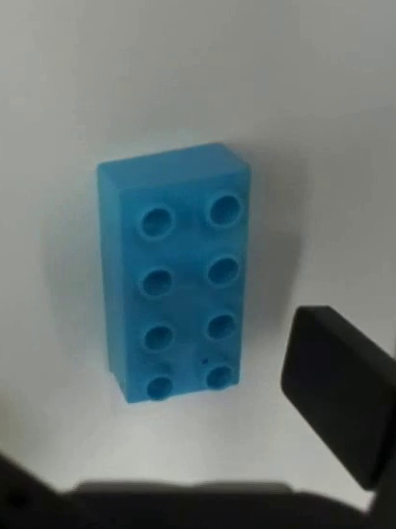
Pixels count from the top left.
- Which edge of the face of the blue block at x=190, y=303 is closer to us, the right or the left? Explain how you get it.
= Normal (right, down, forward): (0.40, 0.41, -0.82)
Result: left
